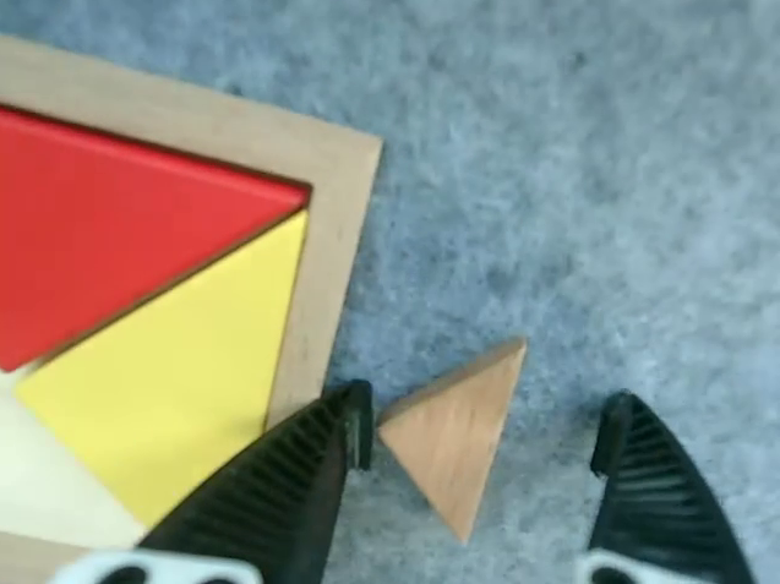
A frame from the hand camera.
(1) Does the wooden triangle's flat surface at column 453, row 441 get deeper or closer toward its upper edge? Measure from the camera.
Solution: closer
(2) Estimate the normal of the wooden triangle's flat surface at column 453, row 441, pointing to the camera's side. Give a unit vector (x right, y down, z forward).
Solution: x=-0.07, y=0.33, z=-0.94
